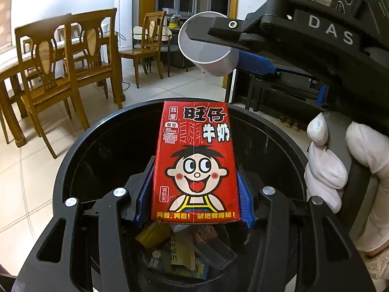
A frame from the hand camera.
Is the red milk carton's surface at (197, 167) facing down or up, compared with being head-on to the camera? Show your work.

Normal (right, down, forward): [0.04, -0.46, -0.89]
Result: up

